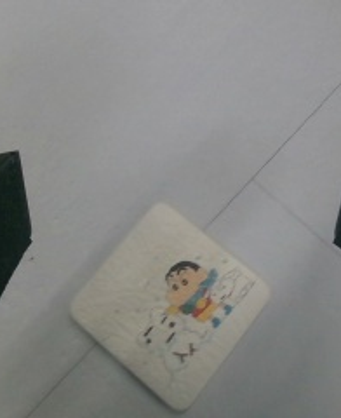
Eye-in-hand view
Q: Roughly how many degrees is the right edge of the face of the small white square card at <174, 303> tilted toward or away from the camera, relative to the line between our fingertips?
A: 1 degree toward the camera
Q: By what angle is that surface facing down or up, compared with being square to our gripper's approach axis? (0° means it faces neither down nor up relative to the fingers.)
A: 30 degrees up
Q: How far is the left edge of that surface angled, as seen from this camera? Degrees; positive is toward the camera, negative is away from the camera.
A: 1
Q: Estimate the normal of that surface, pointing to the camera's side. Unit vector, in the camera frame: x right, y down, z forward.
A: (0.01, -0.22, -0.98)
